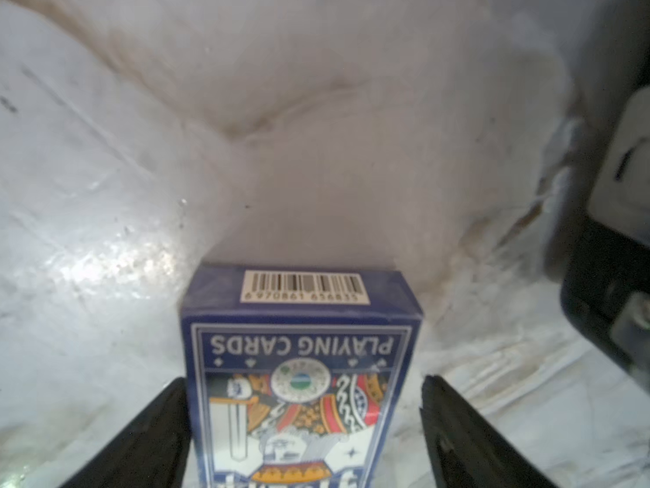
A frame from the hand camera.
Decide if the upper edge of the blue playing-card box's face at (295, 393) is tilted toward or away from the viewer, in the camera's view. Toward the viewer.
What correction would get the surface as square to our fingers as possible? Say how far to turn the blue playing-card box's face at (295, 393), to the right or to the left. Turn it 5 deg to the left.
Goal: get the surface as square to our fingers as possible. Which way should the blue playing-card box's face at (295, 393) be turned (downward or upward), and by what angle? Turn it 4 deg downward.
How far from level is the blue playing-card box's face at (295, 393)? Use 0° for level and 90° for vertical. 4 deg.
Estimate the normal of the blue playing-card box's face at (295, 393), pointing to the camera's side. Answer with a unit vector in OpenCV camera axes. [0.13, 0.43, -0.89]
